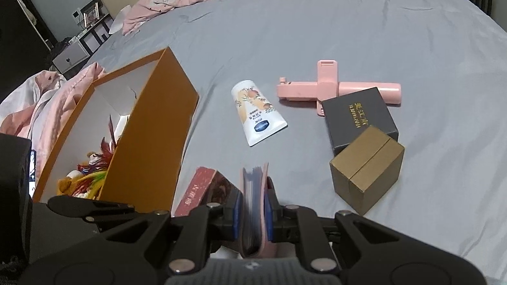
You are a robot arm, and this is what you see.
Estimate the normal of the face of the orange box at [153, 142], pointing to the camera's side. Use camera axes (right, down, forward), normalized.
(0.95, -0.17, -0.28)
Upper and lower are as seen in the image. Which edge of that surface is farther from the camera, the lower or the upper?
Upper.
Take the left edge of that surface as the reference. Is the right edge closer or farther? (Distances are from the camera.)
Farther.
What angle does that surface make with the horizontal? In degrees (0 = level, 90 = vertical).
90°.
